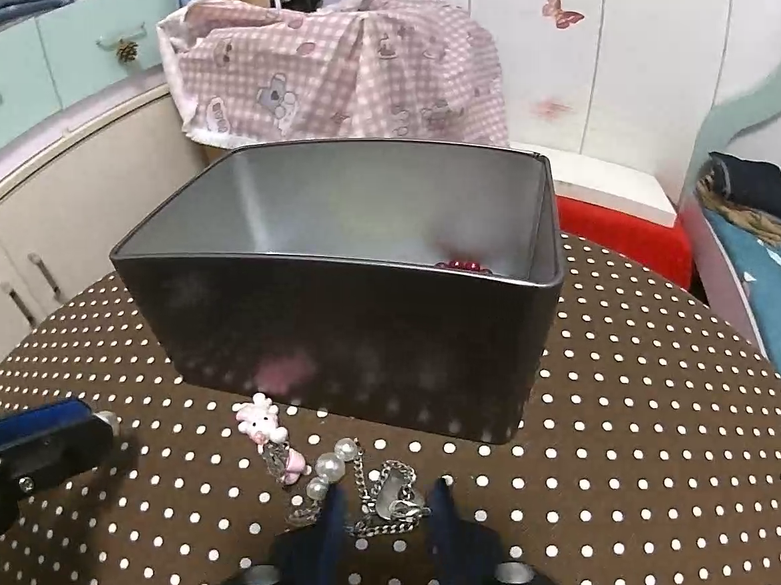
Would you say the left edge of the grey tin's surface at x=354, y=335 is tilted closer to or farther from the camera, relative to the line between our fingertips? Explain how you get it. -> Normal (right, down, forward): (-0.25, 0.62, -0.74)
Line between the fingertips: (1.00, 0.01, 0.02)
Result: Farther from the camera.
